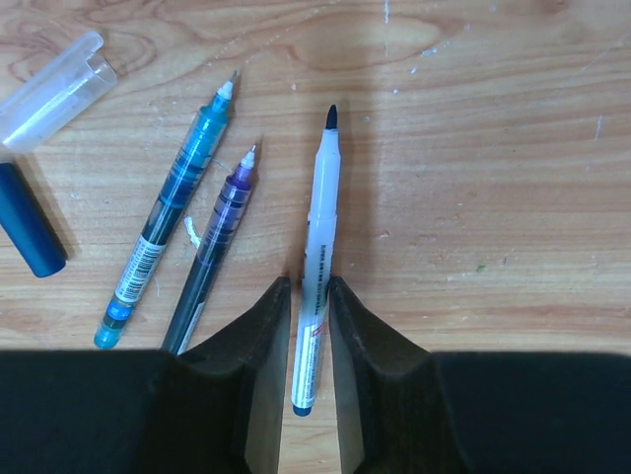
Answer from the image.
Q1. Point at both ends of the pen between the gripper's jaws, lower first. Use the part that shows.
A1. 299,415 and 335,105

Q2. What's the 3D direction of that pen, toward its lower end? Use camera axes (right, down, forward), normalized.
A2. (-0.10, 0.90, 0.42)

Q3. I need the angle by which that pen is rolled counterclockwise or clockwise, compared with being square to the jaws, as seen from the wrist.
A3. Clockwise by 6 degrees.

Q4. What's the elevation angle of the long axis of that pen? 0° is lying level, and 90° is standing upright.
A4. 3 degrees.

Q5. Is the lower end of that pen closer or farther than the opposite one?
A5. Farther.

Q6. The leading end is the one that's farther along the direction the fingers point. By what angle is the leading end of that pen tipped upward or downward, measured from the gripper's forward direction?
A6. Upward by 65 degrees.

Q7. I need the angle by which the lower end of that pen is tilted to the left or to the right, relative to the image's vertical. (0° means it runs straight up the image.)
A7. To the left by 7 degrees.

